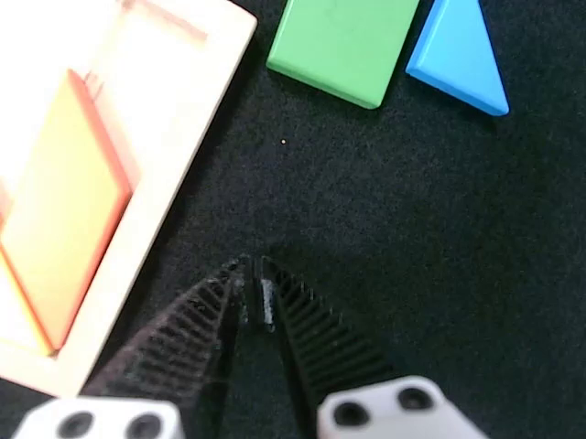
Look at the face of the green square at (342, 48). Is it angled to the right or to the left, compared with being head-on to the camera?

To the right.

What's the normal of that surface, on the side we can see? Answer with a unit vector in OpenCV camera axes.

x=0.18, y=0.16, z=-0.97

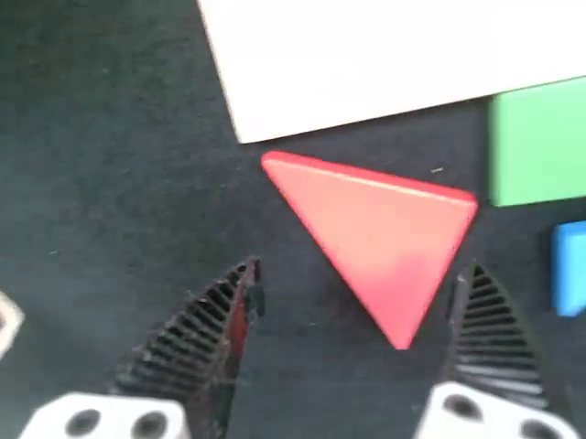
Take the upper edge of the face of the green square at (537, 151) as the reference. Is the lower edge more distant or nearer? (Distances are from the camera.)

More distant.

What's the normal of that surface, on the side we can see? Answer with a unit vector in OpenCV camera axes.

x=-0.11, y=0.49, z=-0.86

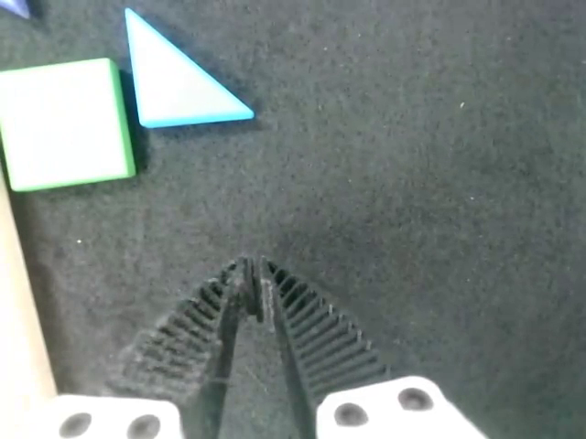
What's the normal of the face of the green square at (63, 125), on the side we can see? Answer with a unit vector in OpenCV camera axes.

x=0.07, y=0.09, z=-0.99

